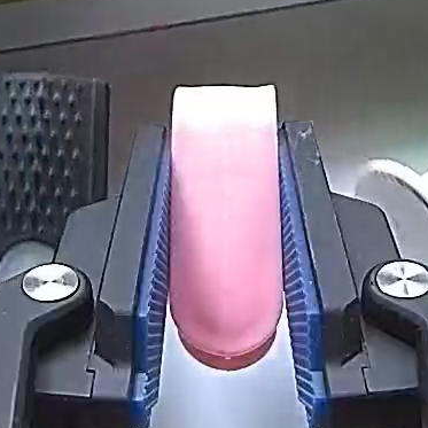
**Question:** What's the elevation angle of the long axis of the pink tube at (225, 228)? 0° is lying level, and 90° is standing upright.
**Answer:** 4°

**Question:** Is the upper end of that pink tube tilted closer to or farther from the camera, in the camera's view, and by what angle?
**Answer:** 12° farther

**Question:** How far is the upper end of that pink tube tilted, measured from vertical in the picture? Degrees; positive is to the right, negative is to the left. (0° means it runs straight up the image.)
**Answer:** -1

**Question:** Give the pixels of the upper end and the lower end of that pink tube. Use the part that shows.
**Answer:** (223, 86) and (227, 370)

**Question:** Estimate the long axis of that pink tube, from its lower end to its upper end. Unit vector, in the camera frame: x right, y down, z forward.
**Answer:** [-0.01, -0.97, 0.23]

